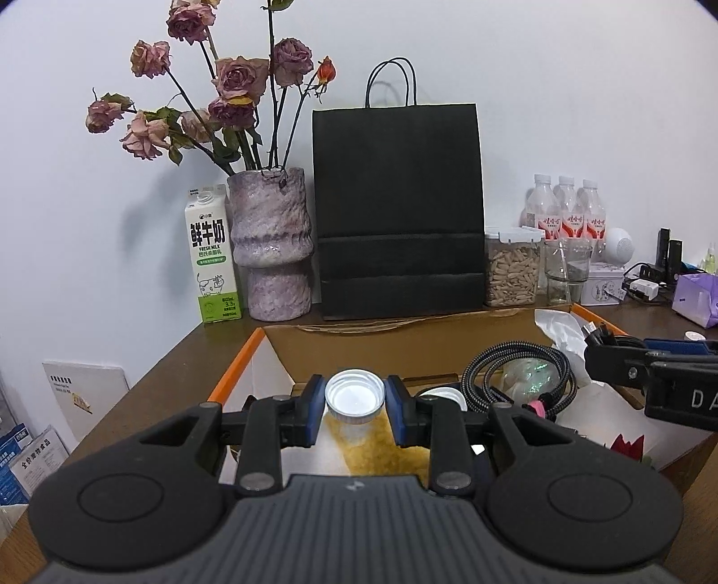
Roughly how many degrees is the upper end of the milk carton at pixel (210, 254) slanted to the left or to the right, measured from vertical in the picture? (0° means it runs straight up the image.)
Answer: left by 8°
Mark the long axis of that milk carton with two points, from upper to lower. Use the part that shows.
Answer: (202, 187) and (222, 320)
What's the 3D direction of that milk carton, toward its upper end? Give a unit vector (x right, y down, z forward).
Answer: x=-0.08, y=-0.96, z=-0.26
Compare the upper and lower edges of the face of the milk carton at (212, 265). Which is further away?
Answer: lower
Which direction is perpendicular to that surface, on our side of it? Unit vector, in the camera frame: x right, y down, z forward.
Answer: x=0.23, y=0.24, z=-0.94
